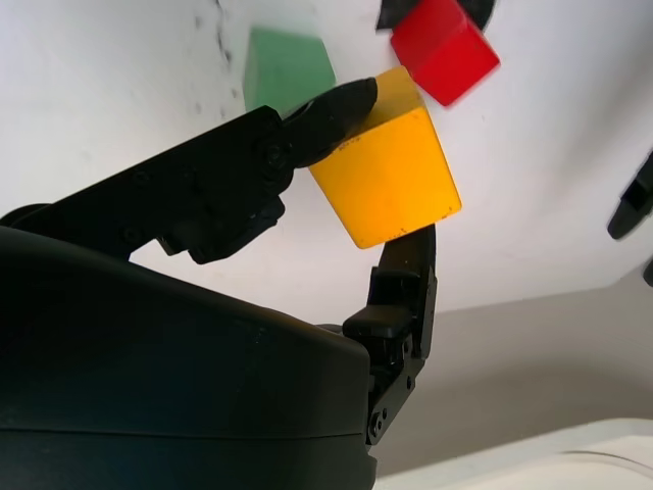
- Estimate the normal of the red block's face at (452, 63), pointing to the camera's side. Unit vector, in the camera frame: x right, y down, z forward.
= [0.18, 0.83, -0.52]
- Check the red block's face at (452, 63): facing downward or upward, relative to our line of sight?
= Downward.
